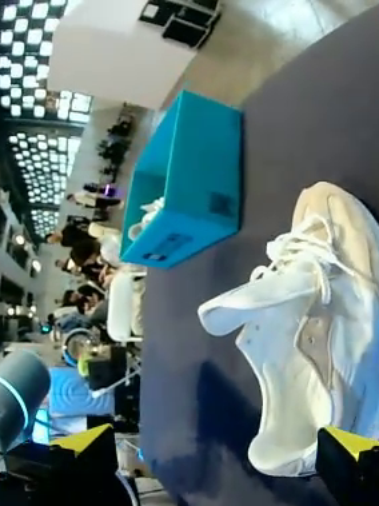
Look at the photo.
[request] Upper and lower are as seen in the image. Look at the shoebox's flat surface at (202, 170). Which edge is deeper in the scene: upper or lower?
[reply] upper
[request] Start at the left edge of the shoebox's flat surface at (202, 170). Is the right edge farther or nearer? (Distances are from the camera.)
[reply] farther
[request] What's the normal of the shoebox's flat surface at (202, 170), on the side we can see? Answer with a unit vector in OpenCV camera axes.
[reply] [0.41, -0.23, -0.88]
